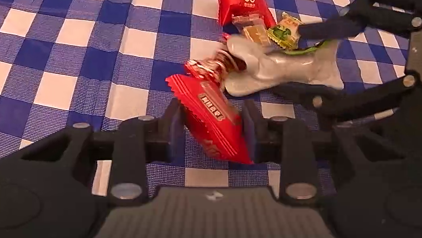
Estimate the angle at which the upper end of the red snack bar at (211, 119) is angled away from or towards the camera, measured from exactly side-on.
away from the camera by 10 degrees

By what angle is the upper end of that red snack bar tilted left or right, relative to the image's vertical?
left by 33 degrees

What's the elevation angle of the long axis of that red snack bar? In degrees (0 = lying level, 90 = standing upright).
5 degrees

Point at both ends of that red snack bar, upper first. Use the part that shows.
(180, 69) and (243, 168)

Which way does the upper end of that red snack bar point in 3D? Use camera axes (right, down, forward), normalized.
[-0.53, -0.83, 0.17]

